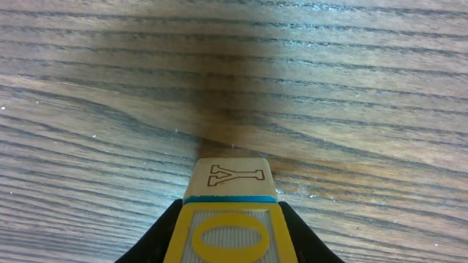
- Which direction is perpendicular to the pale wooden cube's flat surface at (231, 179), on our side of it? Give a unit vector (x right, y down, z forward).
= x=0.01, y=-0.94, z=-0.34
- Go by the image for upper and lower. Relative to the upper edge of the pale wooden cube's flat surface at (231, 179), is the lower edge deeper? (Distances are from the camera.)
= No.
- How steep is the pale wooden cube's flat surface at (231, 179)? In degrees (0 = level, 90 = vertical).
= 87 degrees.
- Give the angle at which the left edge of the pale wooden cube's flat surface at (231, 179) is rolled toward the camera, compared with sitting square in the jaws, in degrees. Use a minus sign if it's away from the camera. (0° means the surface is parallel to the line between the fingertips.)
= 1
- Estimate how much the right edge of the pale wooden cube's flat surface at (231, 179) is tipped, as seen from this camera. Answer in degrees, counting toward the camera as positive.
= -1
